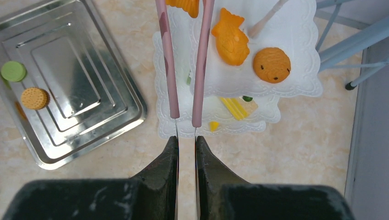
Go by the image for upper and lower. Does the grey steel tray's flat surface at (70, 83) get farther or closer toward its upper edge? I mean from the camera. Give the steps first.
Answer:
Normal (right, down, forward): [0.10, -0.09, -0.99]
Result: farther
